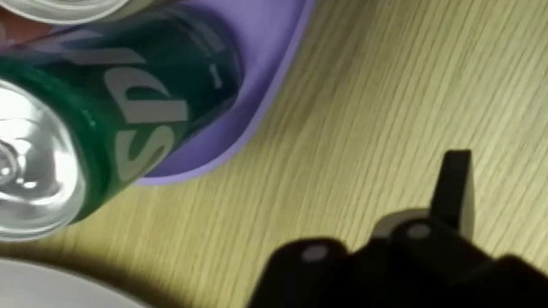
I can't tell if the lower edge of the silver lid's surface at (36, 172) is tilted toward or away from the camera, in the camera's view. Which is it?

Away from the camera.

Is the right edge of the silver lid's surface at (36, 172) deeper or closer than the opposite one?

Closer.

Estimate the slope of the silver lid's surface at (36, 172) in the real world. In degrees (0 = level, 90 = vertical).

3°.

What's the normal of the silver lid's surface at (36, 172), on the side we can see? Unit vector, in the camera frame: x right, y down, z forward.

(-0.37, 0.41, -0.83)

